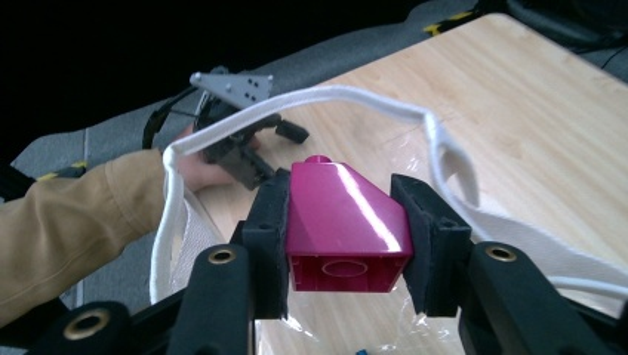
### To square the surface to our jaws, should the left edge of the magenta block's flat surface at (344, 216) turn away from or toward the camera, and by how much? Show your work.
Normal (right, down, forward): x=-0.04, y=-0.67, z=-0.74
Line between the fingertips: x=1.00, y=0.01, z=0.01
Result: Turn it 3 degrees toward the camera

